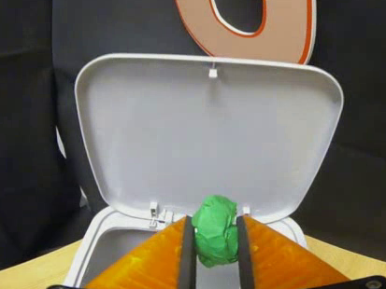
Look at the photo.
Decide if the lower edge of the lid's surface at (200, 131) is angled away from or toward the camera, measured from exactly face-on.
away
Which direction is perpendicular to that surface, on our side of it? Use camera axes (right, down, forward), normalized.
[-0.06, 0.63, -0.77]
